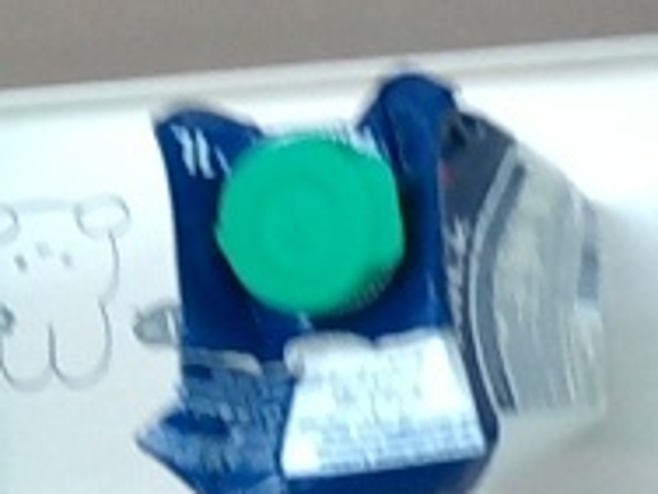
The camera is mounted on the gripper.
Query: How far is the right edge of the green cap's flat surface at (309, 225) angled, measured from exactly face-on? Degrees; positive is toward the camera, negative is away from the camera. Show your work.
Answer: Normal (right, down, forward): [-0.31, -0.03, -0.95]
Result: 19
